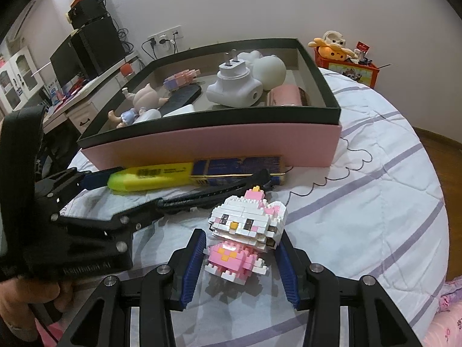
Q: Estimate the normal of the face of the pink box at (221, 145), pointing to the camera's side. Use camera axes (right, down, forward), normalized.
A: x=-0.15, y=0.76, z=-0.63
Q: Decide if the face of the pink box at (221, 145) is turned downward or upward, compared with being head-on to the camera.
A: down
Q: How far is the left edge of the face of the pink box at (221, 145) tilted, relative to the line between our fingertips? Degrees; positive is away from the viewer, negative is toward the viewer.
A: 7
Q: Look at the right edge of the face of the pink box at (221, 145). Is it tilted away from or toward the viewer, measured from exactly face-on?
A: toward
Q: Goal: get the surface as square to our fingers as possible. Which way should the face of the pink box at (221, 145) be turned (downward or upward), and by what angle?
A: turn it up by 40°
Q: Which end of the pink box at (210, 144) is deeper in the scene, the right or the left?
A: left
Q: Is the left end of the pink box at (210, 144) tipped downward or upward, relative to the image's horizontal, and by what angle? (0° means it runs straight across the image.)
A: down by 4°
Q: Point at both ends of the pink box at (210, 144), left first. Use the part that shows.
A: (82, 160) and (341, 144)
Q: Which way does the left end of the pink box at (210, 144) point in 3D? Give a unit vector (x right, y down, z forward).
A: x=-0.97, y=0.01, z=0.24
